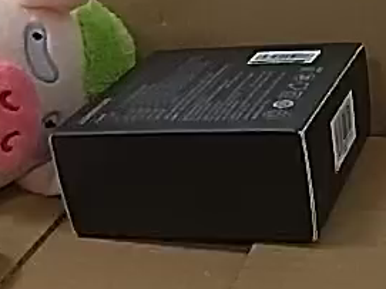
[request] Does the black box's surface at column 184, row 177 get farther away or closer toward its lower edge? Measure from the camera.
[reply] farther away
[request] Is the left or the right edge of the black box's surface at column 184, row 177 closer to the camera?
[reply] the right edge
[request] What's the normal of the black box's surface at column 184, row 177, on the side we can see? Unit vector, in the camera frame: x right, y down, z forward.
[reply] [-0.30, 0.35, -0.89]
